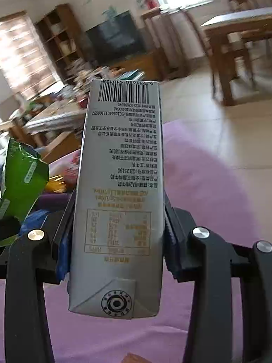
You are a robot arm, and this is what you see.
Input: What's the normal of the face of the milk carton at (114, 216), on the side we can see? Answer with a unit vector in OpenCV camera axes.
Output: (0.07, -0.29, -0.95)
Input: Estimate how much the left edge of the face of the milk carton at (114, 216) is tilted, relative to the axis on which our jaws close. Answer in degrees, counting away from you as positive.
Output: 0
